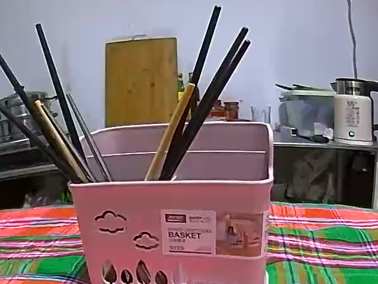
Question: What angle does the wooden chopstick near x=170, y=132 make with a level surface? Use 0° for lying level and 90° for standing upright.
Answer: 61 deg

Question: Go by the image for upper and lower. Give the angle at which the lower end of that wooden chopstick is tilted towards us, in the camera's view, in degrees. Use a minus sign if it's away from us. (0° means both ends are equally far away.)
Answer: -17

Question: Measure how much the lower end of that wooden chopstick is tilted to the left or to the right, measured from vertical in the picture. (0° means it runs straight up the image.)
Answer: left by 23 deg

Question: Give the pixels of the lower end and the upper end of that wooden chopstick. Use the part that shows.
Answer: x=149, y=181 and x=192, y=83

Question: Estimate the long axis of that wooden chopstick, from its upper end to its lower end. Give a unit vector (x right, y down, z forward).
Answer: x=-0.39, y=0.87, z=0.29

